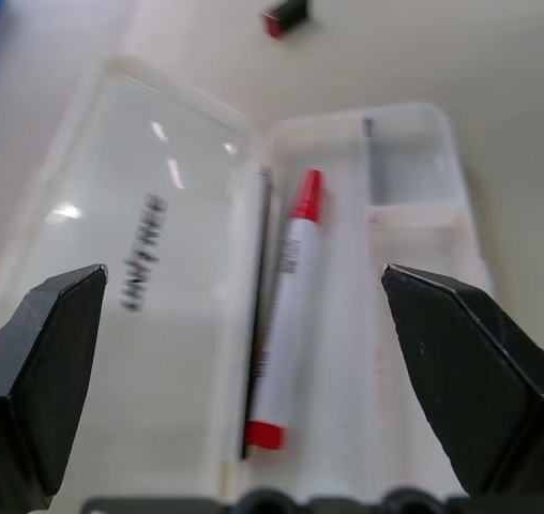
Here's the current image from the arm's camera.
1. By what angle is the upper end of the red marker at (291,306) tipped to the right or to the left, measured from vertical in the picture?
10 deg to the right
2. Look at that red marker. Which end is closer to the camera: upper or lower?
the lower end
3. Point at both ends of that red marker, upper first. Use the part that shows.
(314,169) and (265,448)
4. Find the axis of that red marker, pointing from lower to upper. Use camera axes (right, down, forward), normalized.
x=0.17, y=-0.85, z=0.49
